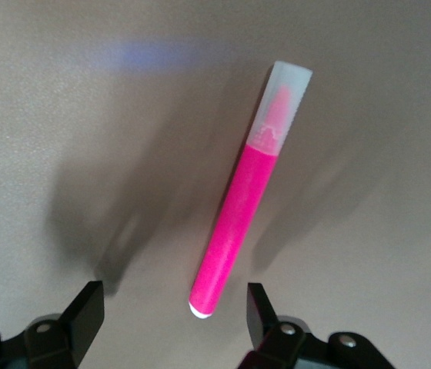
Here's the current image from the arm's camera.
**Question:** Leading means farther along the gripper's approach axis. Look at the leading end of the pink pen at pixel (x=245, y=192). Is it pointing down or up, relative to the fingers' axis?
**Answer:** down

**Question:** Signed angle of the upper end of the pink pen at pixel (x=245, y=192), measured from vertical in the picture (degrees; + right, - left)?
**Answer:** 21

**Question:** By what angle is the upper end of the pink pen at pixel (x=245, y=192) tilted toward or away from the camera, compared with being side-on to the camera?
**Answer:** 24 degrees toward

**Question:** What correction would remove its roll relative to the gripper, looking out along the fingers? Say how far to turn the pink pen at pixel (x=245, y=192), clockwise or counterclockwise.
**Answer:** turn it 17 degrees counterclockwise

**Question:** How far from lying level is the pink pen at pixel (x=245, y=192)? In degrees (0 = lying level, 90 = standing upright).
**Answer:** 0 degrees

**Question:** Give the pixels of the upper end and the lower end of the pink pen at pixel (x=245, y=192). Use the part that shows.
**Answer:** (x=293, y=64) and (x=198, y=317)

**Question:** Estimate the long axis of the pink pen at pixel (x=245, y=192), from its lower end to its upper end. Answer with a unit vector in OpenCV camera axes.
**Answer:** (0.29, -0.89, -0.34)

